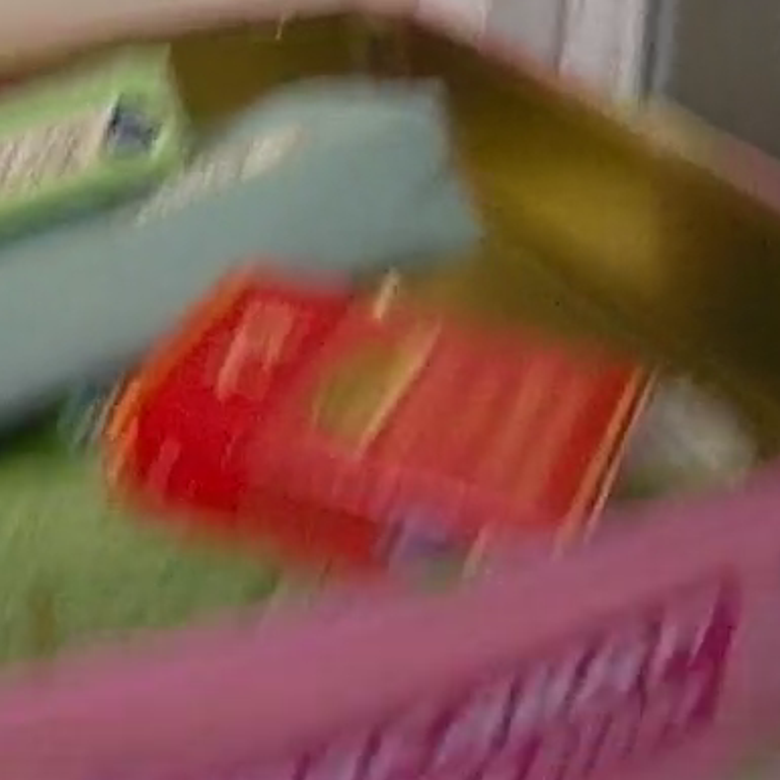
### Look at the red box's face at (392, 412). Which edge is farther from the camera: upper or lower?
Upper

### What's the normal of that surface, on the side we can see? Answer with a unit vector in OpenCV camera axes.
x=0.05, y=-0.81, z=-0.58

